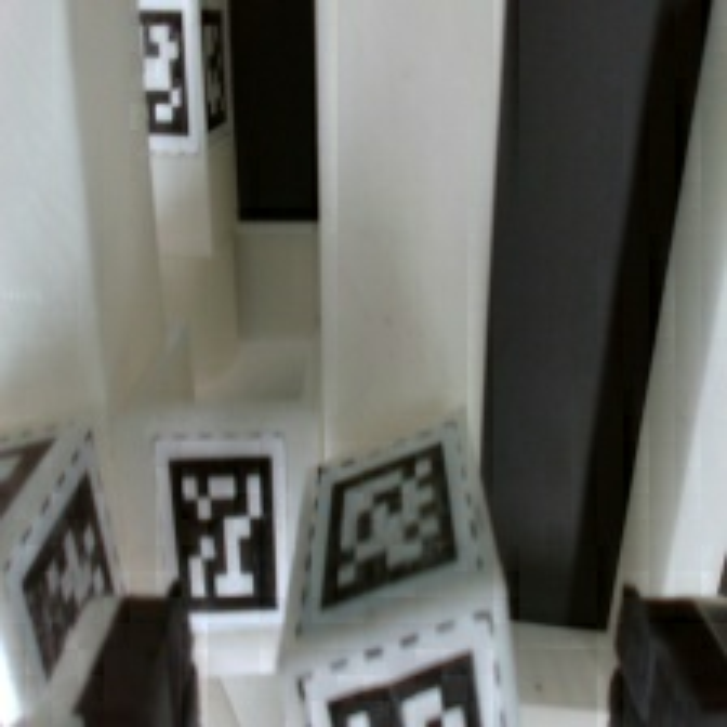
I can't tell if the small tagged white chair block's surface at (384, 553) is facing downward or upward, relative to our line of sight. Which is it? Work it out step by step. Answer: Normal (right, down, forward): x=-0.24, y=-0.90, z=-0.36
Result: Up.
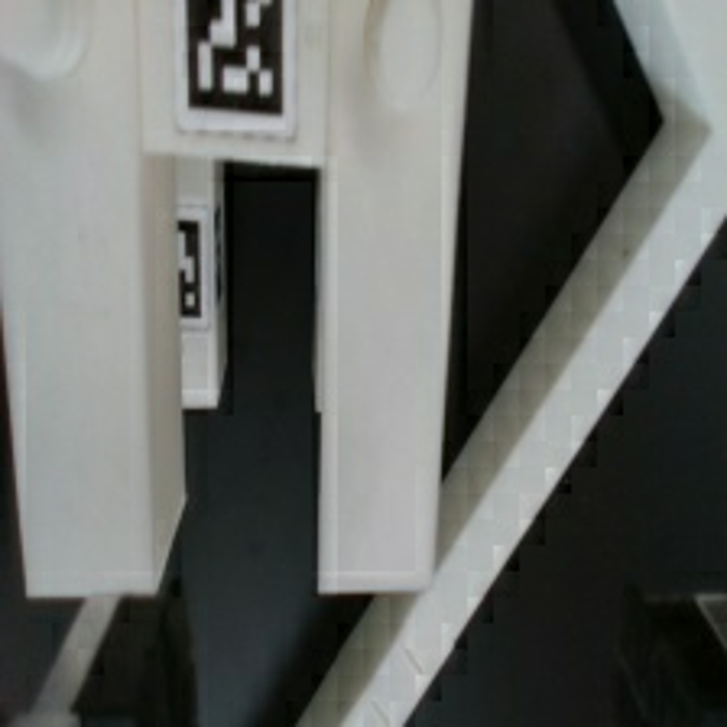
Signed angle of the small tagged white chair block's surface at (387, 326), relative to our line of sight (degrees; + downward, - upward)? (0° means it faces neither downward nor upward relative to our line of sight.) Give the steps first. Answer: Normal (right, down, forward): x=0.07, y=0.30, z=-0.95
Result: 15
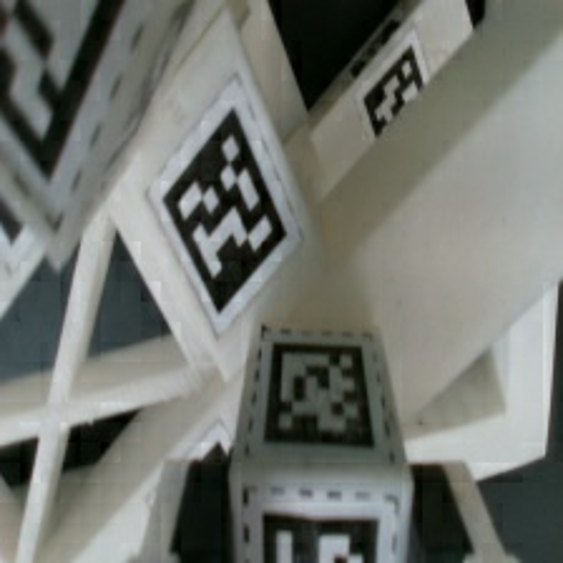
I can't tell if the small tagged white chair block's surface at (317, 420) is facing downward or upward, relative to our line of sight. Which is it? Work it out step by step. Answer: Normal (right, down, forward): x=0.00, y=-0.87, z=-0.50
Result: Up.
